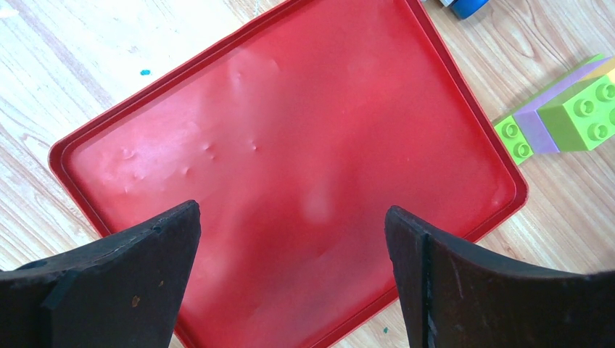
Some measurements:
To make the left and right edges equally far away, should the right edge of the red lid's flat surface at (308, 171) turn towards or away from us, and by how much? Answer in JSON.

{"turn": "towards", "degrees": 6}

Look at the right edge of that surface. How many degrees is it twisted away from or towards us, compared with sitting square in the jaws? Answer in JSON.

{"direction": "away", "degrees": 7}

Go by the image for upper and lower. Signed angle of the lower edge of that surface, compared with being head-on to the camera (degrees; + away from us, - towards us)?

1

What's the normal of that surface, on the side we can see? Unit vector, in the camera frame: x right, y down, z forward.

x=0.11, y=0.03, z=-0.99

